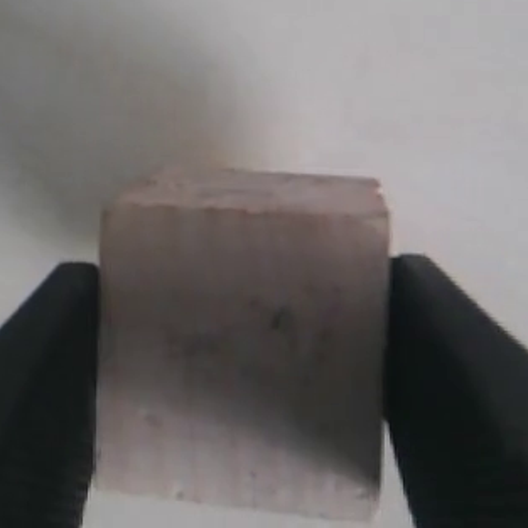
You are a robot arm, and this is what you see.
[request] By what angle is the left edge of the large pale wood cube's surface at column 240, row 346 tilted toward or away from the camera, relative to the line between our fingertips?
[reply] 8° away from the camera
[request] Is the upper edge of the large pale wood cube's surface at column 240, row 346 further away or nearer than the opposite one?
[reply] nearer
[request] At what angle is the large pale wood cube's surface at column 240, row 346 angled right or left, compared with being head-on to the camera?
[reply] 7° left
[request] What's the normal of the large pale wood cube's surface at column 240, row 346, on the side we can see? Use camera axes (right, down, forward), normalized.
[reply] [-0.08, 0.23, -0.97]
